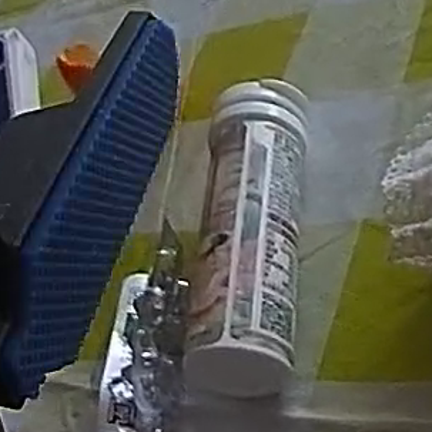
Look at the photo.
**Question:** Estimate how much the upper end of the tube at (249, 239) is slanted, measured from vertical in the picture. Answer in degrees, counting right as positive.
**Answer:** 6

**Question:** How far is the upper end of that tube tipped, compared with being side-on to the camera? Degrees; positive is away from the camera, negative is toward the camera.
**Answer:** 38

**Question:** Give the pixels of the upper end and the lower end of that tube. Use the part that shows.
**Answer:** (266, 78) and (234, 399)

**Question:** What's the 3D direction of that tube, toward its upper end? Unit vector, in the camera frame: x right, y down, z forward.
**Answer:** (0.12, -0.78, 0.61)

